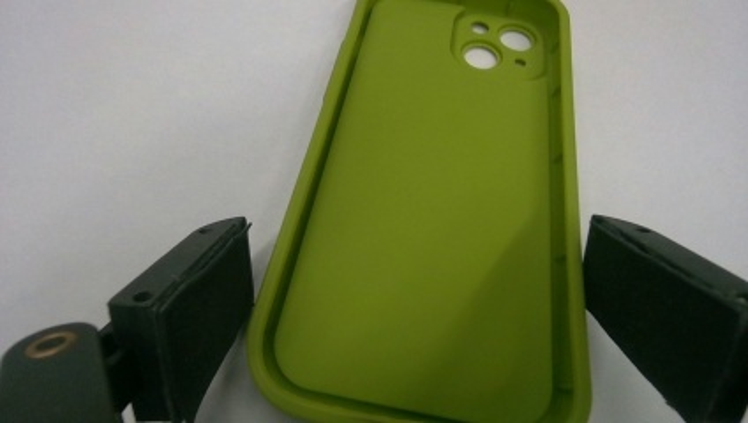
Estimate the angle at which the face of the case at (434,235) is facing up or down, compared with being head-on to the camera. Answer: 22 degrees up.
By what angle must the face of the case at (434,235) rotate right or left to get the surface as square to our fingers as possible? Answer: Turn it 5 degrees left.
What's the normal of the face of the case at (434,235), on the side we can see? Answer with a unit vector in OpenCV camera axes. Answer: [0.06, -0.43, -0.90]
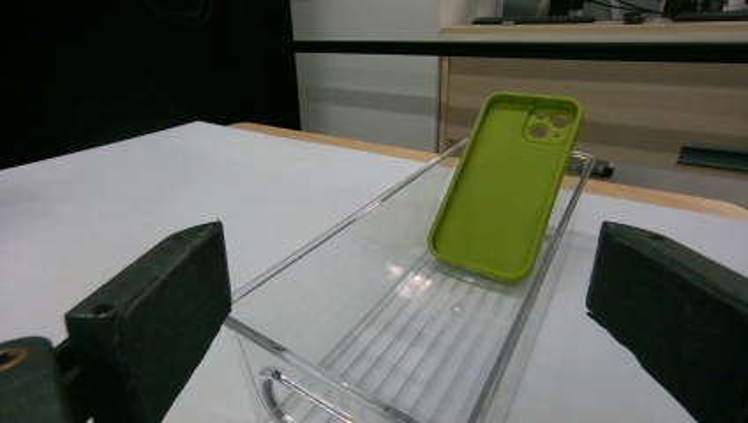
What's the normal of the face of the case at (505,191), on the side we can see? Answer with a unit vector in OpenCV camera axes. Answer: [-0.33, -0.43, -0.84]
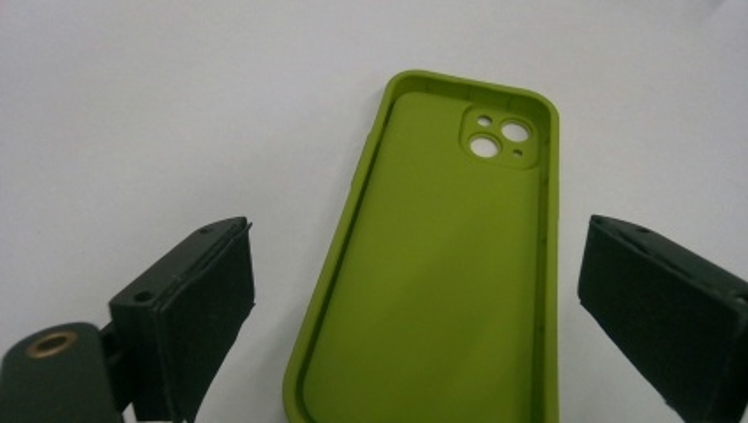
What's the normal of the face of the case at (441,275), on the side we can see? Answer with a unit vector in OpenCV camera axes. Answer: [0.02, -0.52, -0.85]
